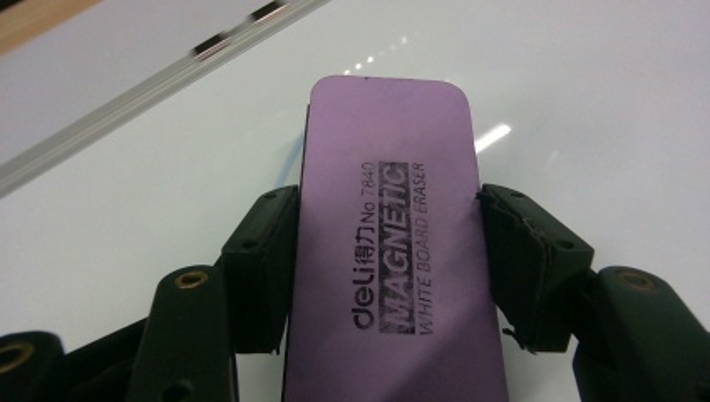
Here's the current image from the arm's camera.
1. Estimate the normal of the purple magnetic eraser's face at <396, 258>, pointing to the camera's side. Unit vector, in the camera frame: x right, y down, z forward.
(0.05, -0.40, -0.92)
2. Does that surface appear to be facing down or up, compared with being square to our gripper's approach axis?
up
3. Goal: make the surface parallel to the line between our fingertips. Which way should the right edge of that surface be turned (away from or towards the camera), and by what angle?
turn it 3 degrees towards the camera
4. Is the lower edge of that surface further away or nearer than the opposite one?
nearer
